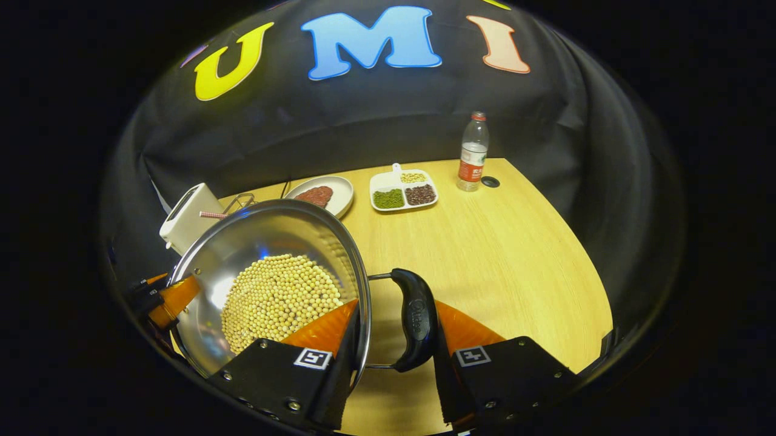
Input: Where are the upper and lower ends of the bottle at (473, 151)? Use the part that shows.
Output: (478, 111) and (466, 190)
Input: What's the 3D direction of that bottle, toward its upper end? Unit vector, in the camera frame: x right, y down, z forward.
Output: (-0.02, -0.81, -0.59)
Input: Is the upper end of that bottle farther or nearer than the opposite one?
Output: nearer
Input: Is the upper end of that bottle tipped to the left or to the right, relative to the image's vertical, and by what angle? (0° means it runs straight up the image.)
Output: to the right by 9 degrees
